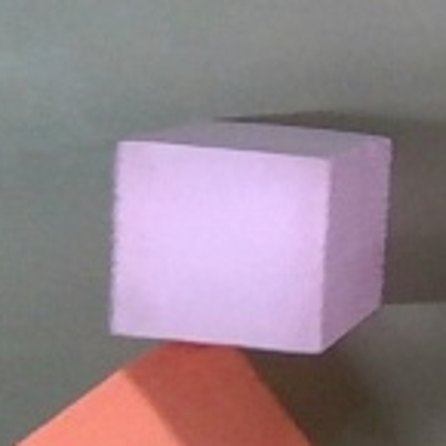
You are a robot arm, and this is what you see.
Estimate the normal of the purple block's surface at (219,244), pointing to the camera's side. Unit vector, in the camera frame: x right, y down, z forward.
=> x=-0.42, y=0.18, z=-0.89
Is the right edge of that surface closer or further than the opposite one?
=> Closer.
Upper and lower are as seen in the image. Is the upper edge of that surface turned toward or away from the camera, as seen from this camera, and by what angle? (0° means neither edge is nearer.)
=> Toward by 13 degrees.
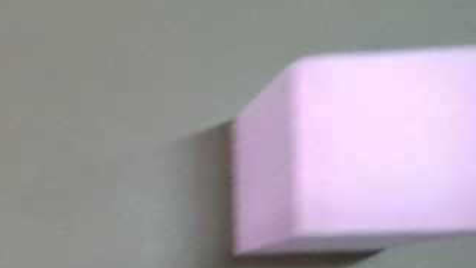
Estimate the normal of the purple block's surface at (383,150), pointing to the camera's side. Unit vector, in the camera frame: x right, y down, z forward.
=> x=0.28, y=-0.27, z=-0.92
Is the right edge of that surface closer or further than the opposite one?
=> Further.
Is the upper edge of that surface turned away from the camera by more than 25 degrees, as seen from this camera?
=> Nope.
